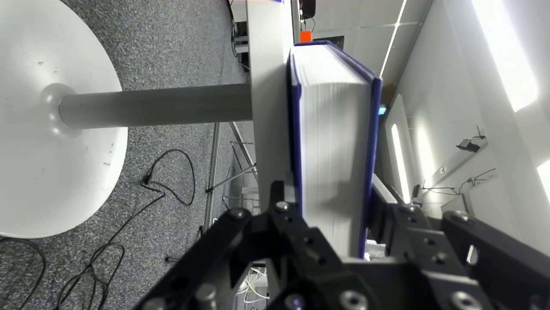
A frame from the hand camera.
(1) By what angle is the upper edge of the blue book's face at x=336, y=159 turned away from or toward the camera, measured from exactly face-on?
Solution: 22° toward the camera
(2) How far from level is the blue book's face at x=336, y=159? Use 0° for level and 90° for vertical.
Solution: 89°
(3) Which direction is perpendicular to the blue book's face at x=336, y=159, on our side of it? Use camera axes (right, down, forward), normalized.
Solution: [-0.11, 0.36, -0.93]
